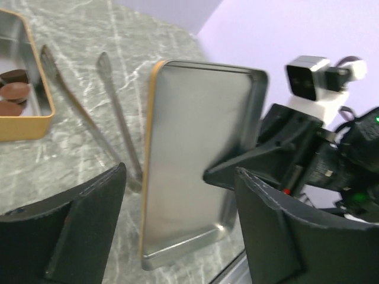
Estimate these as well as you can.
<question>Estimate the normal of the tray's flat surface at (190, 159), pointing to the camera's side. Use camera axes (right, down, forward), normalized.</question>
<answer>x=0.52, y=0.37, z=-0.77</answer>
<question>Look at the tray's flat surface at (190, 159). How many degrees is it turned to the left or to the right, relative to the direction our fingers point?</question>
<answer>34 degrees right</answer>
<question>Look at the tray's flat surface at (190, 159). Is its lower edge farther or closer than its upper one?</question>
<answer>farther</answer>
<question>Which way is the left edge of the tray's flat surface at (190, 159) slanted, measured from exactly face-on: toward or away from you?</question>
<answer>toward</answer>
